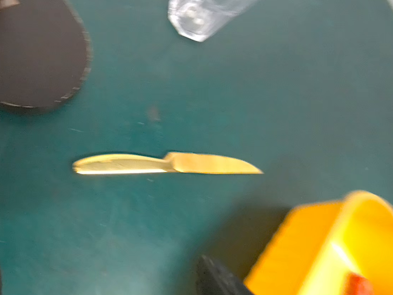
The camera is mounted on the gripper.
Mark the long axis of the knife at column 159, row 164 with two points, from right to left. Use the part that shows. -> column 261, row 165 and column 72, row 163
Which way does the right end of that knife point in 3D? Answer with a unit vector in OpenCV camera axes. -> [0.77, 0.02, 0.64]
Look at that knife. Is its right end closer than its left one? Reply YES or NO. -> NO
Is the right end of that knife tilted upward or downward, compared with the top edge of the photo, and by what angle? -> 1° downward.
